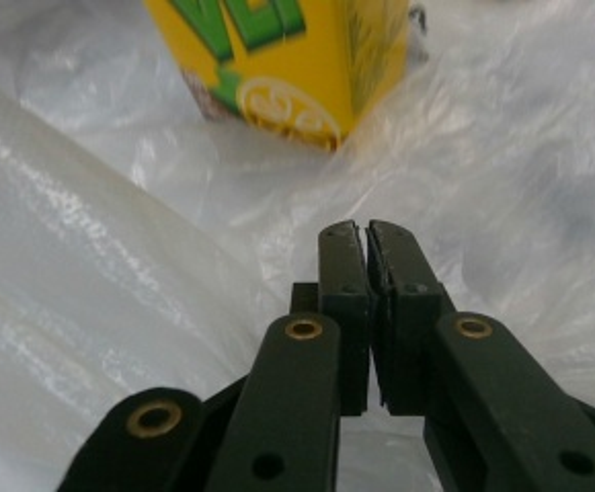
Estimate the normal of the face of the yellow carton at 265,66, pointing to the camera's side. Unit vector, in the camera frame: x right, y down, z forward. [-0.46, 0.83, -0.32]
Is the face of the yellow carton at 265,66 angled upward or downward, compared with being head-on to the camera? down
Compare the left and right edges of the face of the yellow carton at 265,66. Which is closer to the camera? right
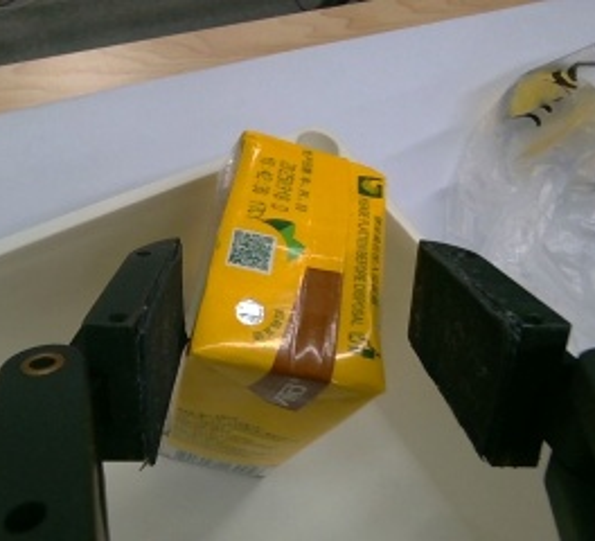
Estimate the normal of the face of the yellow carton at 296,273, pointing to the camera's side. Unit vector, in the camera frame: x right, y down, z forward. [0.23, -0.48, -0.85]
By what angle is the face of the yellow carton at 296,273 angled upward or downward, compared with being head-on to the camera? 29 degrees up
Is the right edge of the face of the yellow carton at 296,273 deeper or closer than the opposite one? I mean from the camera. deeper
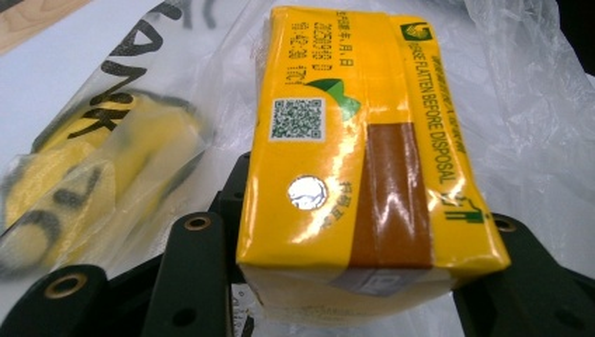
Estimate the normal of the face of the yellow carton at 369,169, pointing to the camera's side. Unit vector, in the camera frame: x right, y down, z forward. [0.03, -0.46, -0.89]
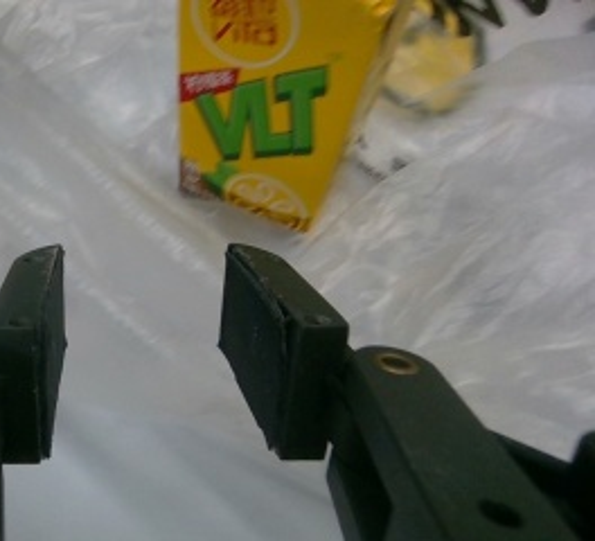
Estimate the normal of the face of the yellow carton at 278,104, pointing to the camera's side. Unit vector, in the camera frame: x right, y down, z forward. [-0.35, 0.72, -0.60]
